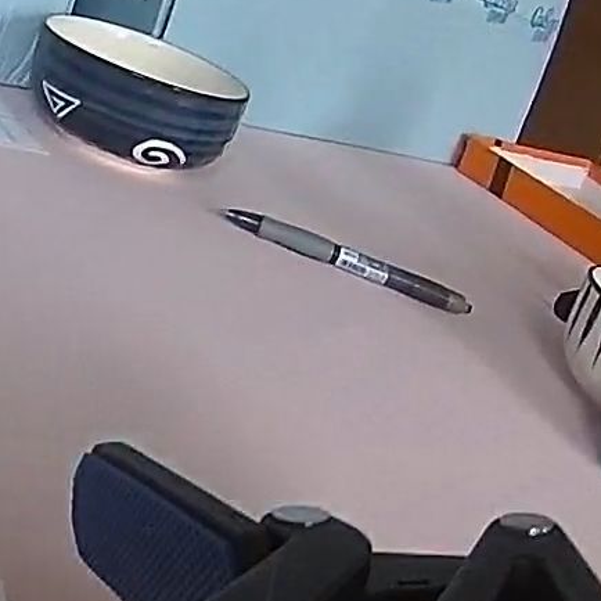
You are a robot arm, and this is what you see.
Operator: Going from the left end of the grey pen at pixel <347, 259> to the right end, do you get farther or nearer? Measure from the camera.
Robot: Farther.
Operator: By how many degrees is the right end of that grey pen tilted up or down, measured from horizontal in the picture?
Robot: Down by 21°.
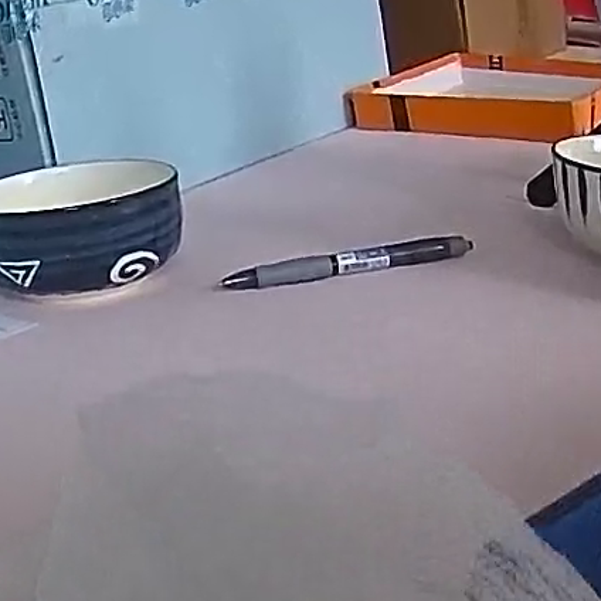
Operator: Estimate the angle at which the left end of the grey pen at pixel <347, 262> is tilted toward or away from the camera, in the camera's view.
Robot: Toward by 22°.
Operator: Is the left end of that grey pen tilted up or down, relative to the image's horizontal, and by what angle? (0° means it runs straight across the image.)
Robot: Down by 9°.
